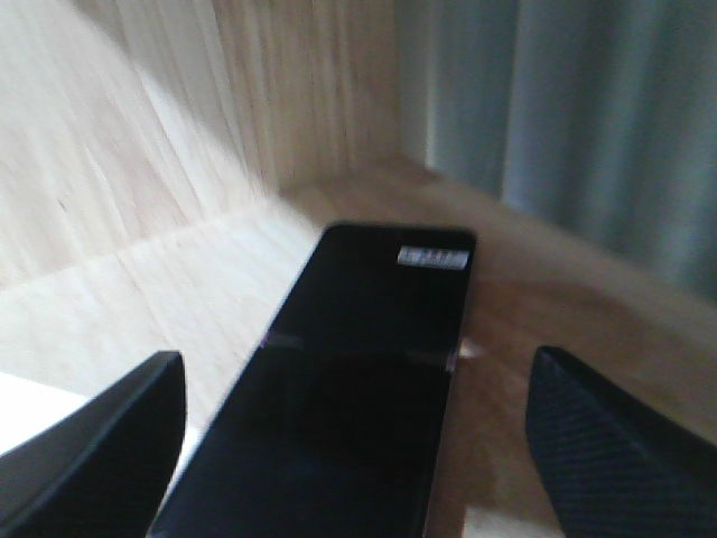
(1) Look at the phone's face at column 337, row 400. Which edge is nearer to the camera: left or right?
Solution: right
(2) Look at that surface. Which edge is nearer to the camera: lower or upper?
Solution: lower
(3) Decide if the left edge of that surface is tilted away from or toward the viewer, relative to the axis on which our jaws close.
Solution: away
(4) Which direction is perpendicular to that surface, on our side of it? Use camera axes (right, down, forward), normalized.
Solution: x=-0.11, y=-0.83, z=-0.55
